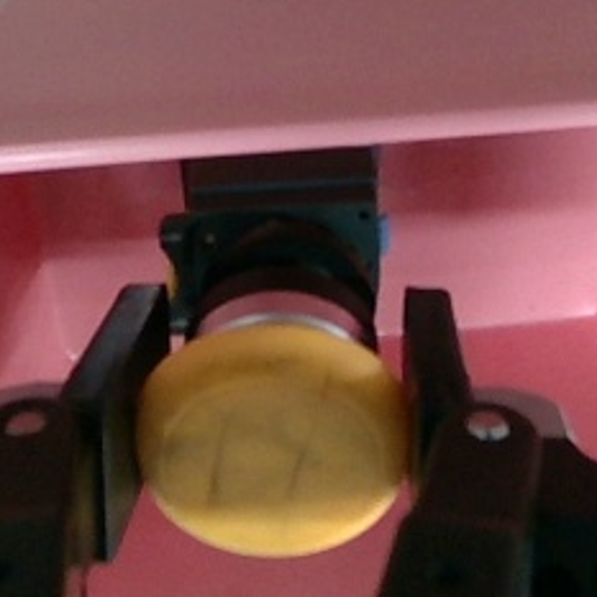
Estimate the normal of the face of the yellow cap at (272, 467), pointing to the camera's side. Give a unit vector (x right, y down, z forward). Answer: (-0.03, 0.48, -0.88)
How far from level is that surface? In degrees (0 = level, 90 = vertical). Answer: 13°.
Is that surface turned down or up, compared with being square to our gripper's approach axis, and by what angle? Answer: 4° down.
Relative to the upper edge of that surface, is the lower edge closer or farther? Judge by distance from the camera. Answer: Farther.
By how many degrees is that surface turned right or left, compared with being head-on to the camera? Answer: 4° left.
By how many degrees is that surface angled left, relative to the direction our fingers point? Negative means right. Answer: -1
